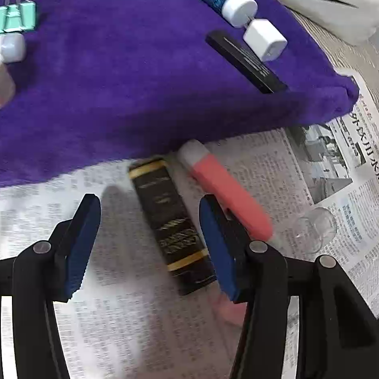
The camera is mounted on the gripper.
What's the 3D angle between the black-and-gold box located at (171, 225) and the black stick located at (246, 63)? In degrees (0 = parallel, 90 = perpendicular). 18 degrees
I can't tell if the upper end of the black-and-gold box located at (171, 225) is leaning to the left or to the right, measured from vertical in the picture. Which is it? Left
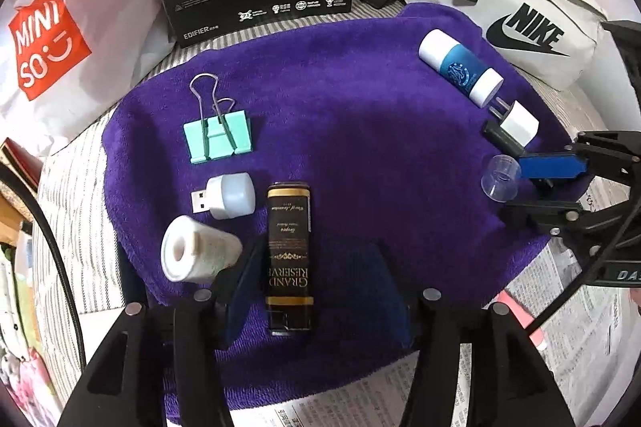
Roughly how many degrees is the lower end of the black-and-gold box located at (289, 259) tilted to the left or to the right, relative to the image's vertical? 0 degrees
